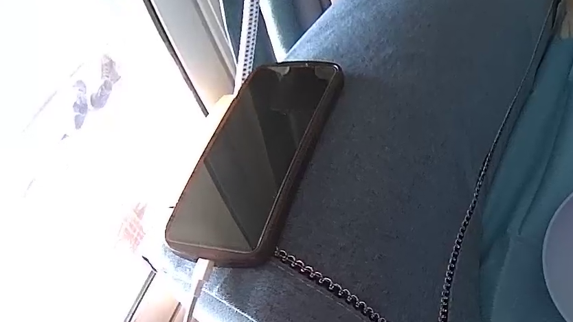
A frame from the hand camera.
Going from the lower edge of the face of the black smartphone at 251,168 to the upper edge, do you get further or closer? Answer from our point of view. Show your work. Normal (right, down, forward): (-0.28, -0.66, -0.70)
Result: Further.
